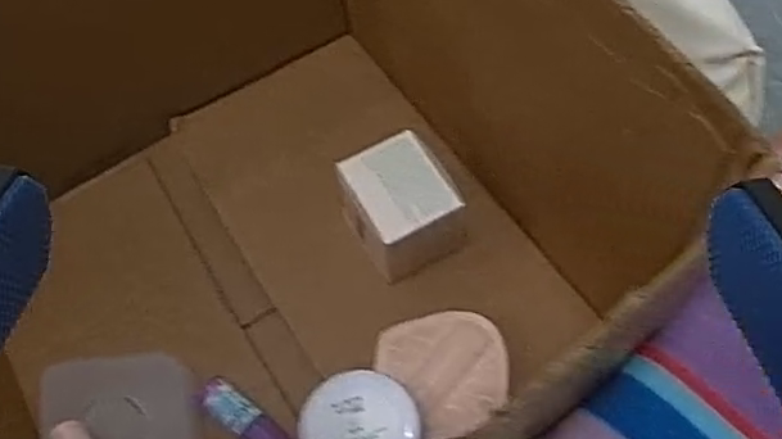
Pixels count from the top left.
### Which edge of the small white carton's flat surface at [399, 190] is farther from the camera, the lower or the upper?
Upper.

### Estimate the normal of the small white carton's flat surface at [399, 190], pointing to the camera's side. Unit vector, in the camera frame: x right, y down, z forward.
[-0.08, -0.41, -0.91]

